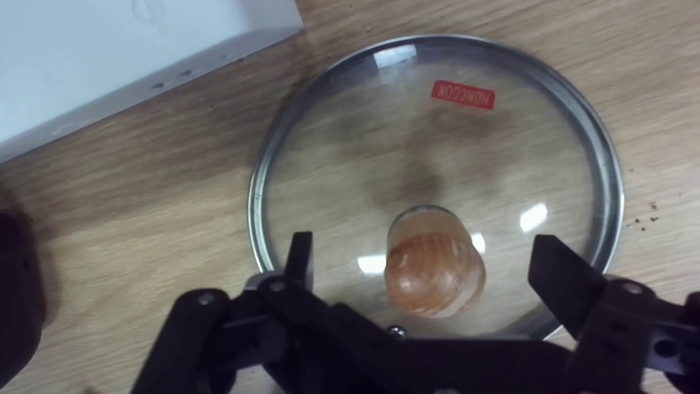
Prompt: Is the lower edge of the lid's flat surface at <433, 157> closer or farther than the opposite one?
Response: farther

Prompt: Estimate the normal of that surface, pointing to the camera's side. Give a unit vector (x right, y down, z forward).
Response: (-0.10, 0.30, -0.95)

